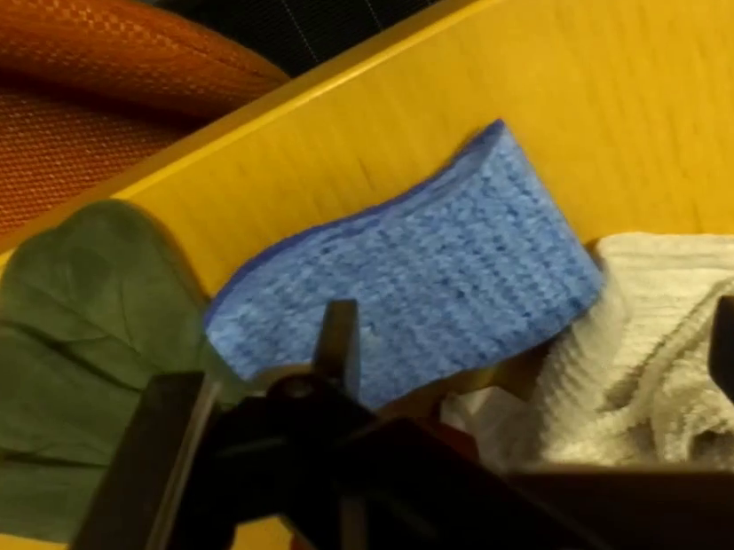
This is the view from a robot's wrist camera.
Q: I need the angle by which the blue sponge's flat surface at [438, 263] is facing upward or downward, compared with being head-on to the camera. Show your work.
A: Normal (right, down, forward): x=0.04, y=0.43, z=-0.90
Result: 25° downward
